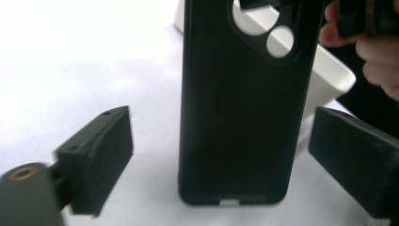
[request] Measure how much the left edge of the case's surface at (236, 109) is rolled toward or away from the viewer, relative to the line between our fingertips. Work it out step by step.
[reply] Normal (right, down, forward): (0.11, 0.29, -0.95)
Line between the fingertips: (1.00, 0.00, 0.00)
Result: 7 degrees toward
